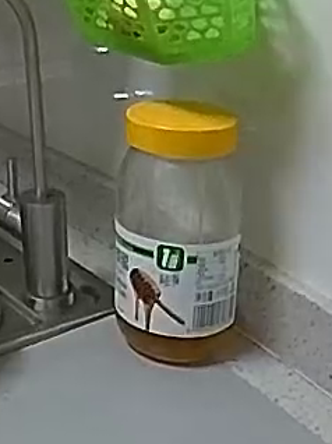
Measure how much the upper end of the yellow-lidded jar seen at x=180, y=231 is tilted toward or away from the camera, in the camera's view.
18 degrees toward

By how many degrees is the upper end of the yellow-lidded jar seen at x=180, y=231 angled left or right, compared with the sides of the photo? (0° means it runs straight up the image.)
0 degrees

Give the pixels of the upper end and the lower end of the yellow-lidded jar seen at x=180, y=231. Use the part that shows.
x=179, y=100 and x=178, y=363

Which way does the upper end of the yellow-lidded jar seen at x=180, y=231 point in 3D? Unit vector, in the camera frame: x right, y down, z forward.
x=0.01, y=-0.96, z=-0.29

